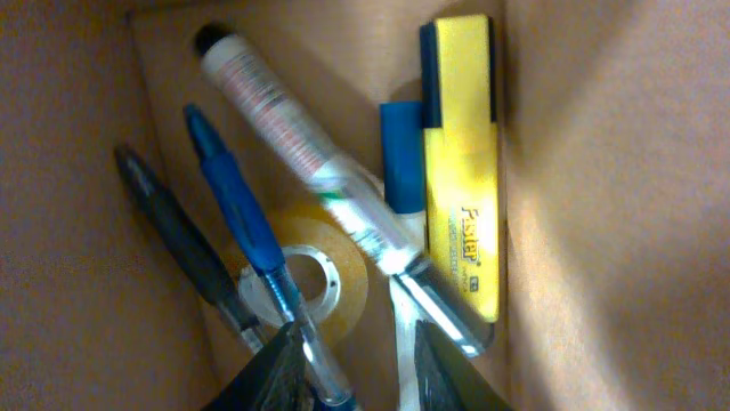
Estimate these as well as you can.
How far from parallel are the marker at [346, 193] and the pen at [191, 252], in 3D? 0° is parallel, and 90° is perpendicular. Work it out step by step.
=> Ends: upper [204, 26]; lower [482, 351]
Axis, lower to upper (right, down, forward): (-0.65, -0.75, -0.12)
Other ends: upper [118, 146]; lower [260, 349]
Other axis, lower to upper: (-0.48, -0.85, -0.22)
Result: 12°.
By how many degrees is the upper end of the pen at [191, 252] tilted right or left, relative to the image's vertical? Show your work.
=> Ends: upper [118, 146]; lower [260, 349]
Result: 35° left.
